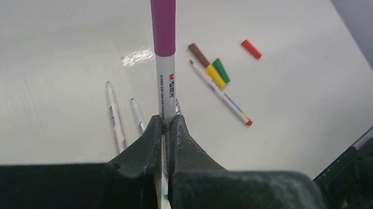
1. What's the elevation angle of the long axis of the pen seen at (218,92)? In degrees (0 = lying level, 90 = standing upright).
1°
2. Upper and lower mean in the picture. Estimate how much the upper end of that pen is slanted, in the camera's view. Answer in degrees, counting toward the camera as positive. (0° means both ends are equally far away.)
9
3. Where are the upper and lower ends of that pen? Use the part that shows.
(189,60) and (250,125)
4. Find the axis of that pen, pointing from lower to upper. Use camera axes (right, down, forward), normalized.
x=-0.69, y=-0.72, z=-0.10
